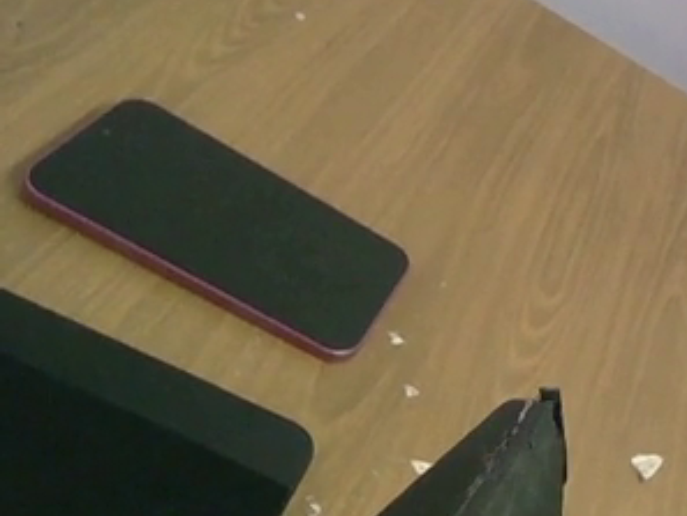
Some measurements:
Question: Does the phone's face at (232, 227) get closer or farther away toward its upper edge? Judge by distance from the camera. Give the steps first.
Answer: Normal (right, down, forward): (0.31, -0.57, -0.76)
Result: Farther away.

